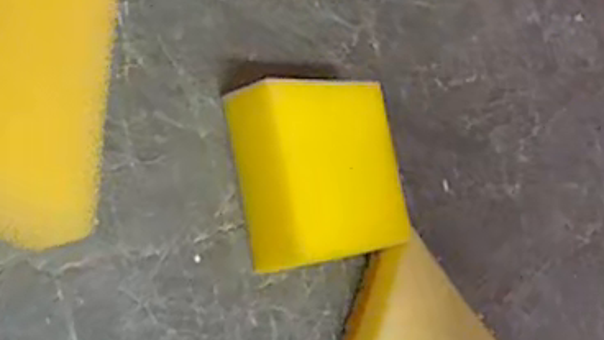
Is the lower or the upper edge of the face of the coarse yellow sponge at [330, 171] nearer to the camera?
The lower edge

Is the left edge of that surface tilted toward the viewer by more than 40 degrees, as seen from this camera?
Yes

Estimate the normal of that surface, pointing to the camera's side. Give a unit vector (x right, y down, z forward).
[0.79, -0.22, -0.58]

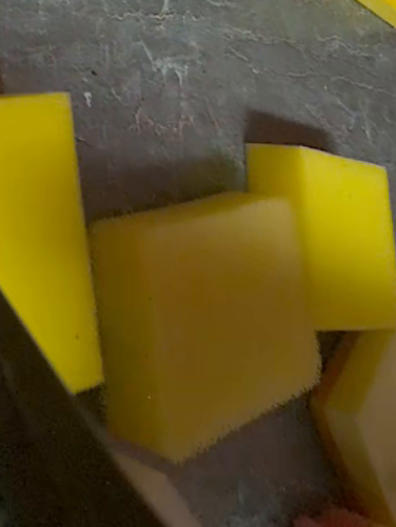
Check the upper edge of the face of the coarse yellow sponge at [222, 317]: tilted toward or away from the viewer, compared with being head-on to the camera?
Toward the viewer

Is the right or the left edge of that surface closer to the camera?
The left edge

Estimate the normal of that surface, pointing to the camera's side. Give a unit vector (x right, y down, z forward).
[0.84, 0.09, -0.54]

